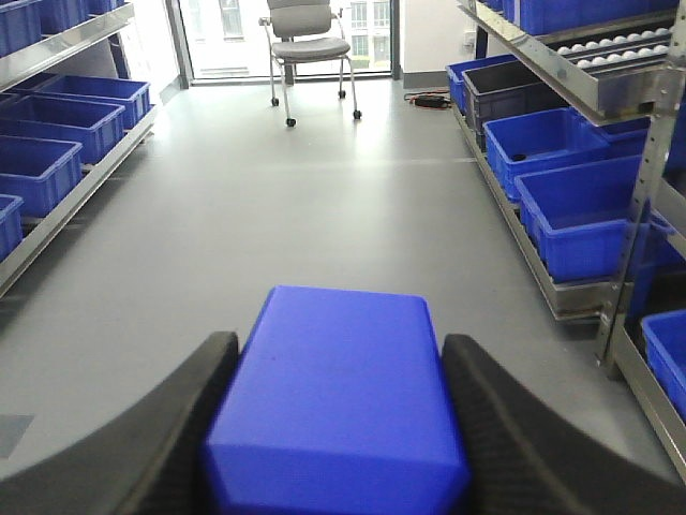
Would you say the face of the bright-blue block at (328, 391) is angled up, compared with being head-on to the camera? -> yes
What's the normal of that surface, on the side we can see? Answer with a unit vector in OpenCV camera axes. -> x=0.02, y=-0.90, z=-0.44
